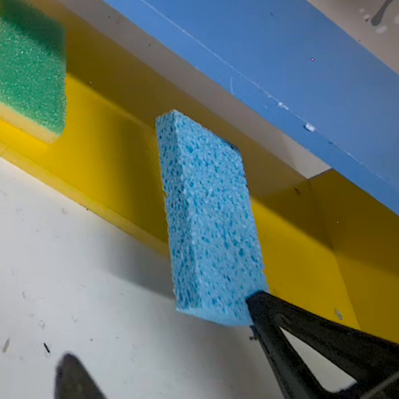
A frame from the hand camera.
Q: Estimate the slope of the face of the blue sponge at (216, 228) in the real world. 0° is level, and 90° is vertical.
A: 9 degrees
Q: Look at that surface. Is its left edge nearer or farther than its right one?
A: Nearer
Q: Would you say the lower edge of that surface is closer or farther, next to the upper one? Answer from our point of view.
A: Closer
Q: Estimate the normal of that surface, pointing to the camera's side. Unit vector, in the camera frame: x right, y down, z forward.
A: x=0.81, y=-0.29, z=-0.50
